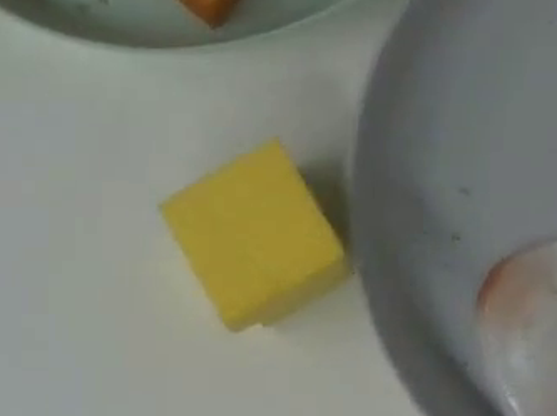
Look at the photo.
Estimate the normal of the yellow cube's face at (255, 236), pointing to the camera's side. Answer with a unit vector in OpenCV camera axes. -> x=-0.10, y=-0.20, z=-0.97
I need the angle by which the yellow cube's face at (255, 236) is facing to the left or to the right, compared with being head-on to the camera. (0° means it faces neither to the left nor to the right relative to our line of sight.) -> 6° to the left
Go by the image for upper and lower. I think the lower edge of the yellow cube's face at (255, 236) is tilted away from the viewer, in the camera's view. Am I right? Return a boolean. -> False
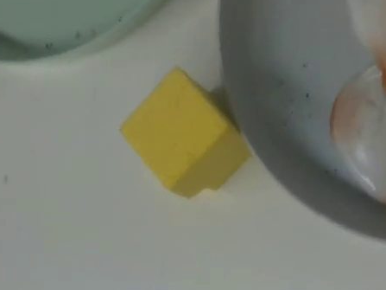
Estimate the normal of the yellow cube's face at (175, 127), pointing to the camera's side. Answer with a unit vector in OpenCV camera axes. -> x=-0.40, y=-0.22, z=-0.89
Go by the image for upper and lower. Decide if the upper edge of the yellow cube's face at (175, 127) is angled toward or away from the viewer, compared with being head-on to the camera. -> Away from the viewer
